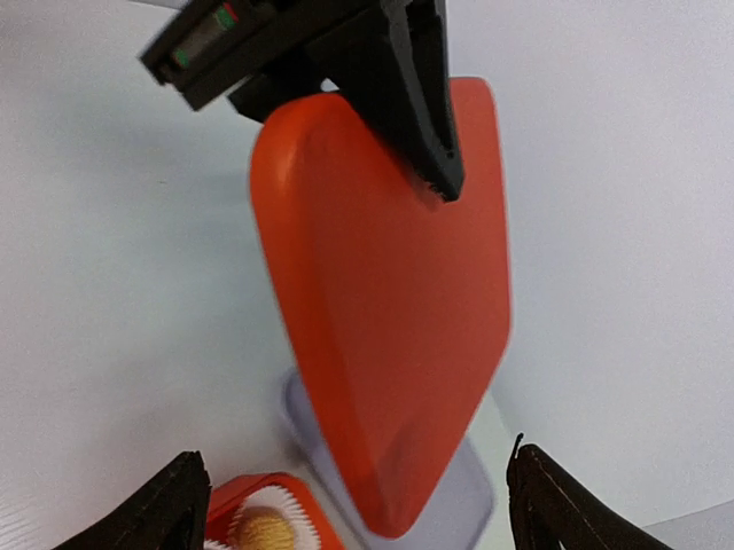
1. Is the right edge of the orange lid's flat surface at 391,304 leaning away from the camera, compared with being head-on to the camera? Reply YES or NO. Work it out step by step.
Normal (right, down, forward): (0.83, 0.06, -0.56)
Result: YES
